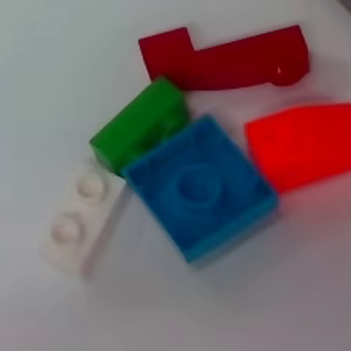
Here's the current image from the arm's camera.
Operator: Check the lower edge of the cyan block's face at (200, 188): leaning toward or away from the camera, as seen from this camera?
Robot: Toward the camera.
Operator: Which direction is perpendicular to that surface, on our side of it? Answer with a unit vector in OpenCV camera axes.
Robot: (-0.14, -0.38, -0.91)
